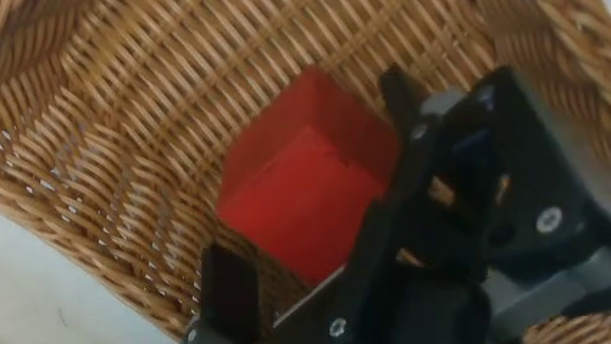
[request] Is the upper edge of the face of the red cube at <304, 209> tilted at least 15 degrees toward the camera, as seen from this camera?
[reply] yes
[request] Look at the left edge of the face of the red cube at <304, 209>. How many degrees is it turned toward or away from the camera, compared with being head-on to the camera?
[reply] 3 degrees away
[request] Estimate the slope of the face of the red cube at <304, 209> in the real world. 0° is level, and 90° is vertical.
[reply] 6 degrees
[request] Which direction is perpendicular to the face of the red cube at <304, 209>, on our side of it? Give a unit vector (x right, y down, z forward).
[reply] (-0.04, 0.52, -0.85)
